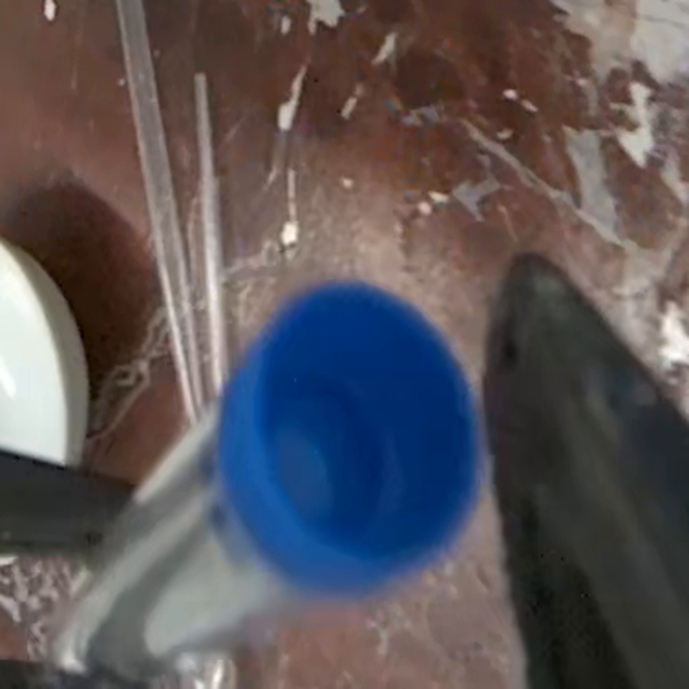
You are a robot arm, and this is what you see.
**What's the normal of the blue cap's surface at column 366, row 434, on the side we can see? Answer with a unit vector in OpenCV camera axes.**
x=0.16, y=-0.06, z=-0.99

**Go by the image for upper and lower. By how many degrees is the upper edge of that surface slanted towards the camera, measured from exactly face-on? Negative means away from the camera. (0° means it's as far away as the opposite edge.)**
-1

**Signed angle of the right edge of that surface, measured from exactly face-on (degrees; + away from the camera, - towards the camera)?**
10

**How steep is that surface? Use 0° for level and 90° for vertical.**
48 deg

